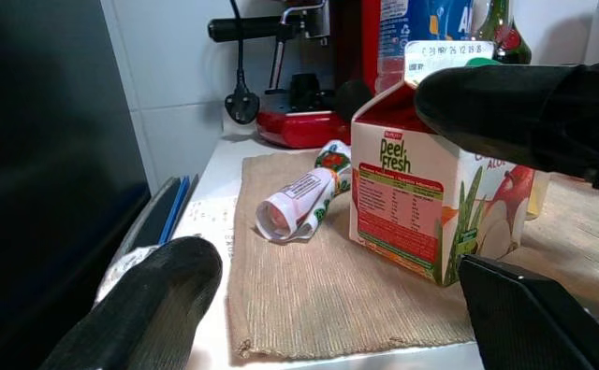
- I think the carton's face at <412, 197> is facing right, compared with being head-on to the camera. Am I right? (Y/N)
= N
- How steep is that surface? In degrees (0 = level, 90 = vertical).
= 89 degrees
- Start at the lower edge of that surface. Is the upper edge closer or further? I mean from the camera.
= Closer
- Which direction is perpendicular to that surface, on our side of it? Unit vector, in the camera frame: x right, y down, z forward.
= [-0.81, 0.23, -0.54]
